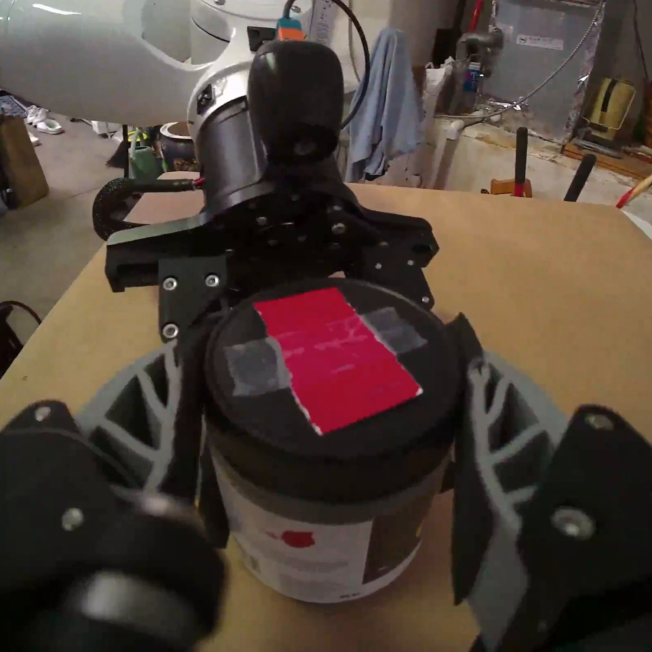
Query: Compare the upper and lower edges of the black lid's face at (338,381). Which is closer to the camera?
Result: The lower edge.
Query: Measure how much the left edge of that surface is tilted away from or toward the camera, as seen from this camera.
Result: 3° toward the camera.
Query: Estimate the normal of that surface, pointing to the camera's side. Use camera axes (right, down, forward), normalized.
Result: x=0.02, y=-0.74, z=-0.67
